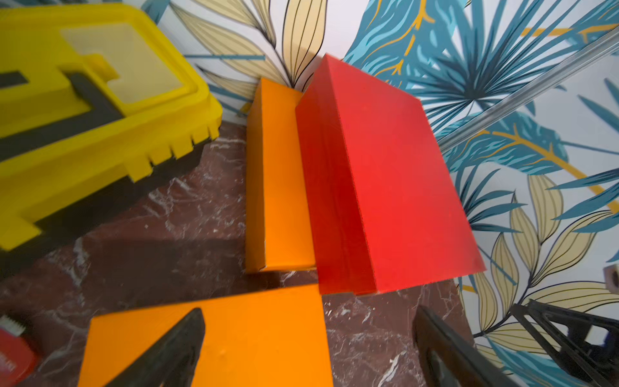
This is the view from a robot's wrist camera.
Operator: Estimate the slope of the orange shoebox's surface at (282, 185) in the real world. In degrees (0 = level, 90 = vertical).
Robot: 0 degrees
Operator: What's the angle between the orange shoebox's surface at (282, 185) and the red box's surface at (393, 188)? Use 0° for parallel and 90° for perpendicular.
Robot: 1 degree
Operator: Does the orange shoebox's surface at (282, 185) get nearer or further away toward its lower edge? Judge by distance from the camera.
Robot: Nearer
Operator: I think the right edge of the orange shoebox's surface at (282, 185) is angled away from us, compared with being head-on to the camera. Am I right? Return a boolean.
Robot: True
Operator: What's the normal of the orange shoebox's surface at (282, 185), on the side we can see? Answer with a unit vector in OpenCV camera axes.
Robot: x=0.50, y=-0.39, z=-0.77
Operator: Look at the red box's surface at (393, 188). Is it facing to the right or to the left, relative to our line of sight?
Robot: Right
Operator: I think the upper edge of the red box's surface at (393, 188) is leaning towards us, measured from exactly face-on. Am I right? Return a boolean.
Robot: False
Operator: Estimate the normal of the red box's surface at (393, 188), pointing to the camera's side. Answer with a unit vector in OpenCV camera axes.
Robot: x=0.49, y=-0.38, z=-0.79
